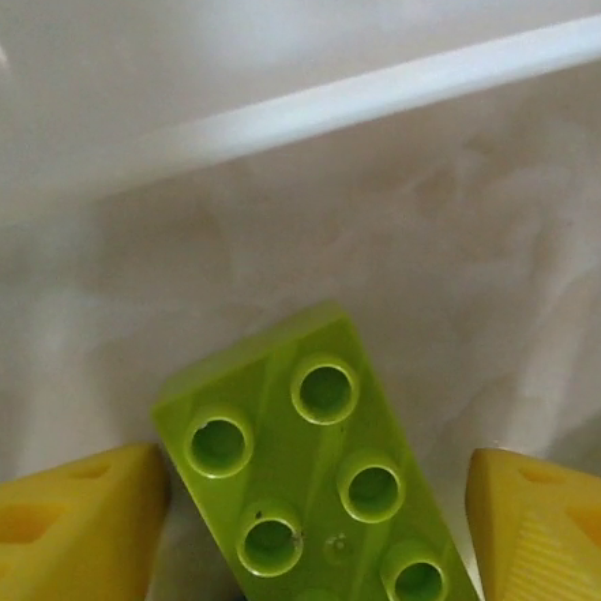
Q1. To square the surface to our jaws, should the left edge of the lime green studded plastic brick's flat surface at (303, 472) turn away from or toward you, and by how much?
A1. Turn it away from me by 6°.

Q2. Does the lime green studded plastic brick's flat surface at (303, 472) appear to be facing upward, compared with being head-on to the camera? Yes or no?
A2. No.

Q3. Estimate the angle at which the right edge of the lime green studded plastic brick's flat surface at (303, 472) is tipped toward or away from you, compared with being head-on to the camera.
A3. Away from me by 6°.

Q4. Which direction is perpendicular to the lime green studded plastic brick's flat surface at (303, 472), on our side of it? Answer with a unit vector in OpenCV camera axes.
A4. [0.09, 0.11, -0.99]

